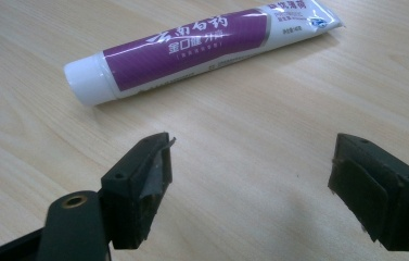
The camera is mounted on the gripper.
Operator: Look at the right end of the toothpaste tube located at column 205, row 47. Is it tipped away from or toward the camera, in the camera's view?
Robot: Away.
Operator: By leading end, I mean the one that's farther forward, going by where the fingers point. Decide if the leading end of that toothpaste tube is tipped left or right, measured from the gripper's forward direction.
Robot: Right.
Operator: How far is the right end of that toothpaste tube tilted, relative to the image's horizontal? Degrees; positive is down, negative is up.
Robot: -16
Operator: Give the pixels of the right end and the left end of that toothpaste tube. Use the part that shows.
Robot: column 339, row 8 and column 70, row 87
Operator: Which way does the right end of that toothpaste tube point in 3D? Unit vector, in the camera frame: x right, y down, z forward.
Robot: [0.92, -0.36, 0.17]
